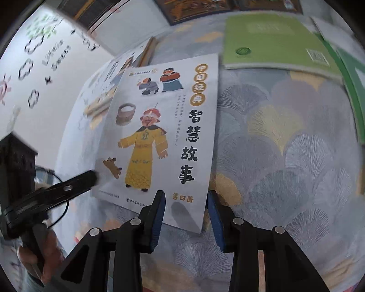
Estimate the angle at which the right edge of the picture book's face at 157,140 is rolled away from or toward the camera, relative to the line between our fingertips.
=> 25 deg toward the camera
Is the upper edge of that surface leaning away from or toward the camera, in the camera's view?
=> away from the camera
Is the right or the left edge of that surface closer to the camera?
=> the right edge
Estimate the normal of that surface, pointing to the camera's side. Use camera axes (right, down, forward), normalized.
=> [-0.42, -0.32, -0.85]
